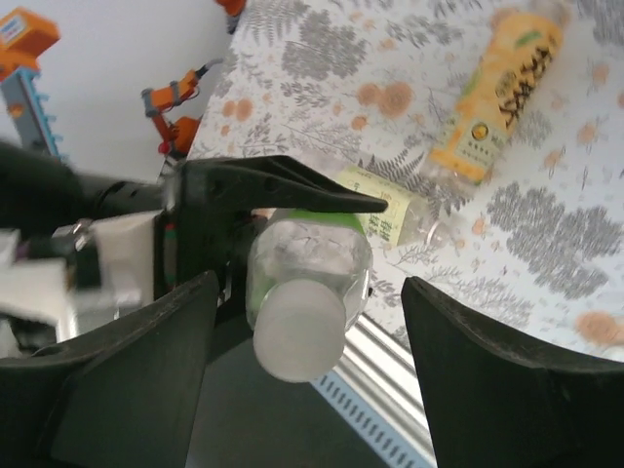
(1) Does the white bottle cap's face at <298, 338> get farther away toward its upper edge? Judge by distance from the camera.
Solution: No.
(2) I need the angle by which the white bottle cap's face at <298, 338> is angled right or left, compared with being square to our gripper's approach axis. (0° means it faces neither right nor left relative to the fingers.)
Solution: 4 degrees right.
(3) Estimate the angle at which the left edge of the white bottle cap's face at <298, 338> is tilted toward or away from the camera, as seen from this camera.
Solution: 1 degree toward.
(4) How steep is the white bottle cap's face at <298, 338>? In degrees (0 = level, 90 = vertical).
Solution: 41 degrees.
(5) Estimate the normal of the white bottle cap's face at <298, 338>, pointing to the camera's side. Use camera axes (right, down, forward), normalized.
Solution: (0.04, 0.16, -0.99)
